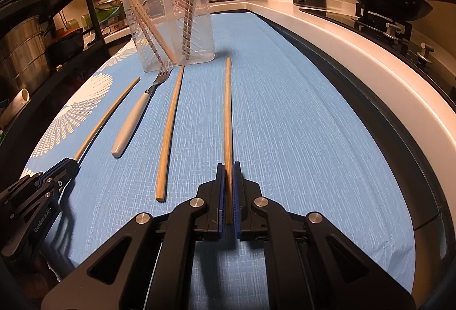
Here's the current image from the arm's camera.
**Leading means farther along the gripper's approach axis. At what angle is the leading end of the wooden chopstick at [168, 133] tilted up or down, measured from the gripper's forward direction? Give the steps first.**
Ends: upper [183, 65]; lower [159, 201]
Axis, lower to upper (right, down, forward): [-0.12, -0.78, 0.61]
Fingers: [0.00, -0.41, 0.91]
Result: Up by 28°.

